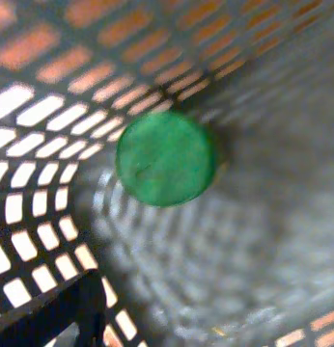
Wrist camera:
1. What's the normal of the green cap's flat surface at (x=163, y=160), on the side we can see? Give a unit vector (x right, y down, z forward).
x=-0.33, y=0.08, z=-0.94
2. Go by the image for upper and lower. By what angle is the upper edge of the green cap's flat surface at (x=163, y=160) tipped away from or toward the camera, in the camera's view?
toward the camera by 3°
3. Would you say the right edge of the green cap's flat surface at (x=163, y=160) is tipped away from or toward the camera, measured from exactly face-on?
toward the camera
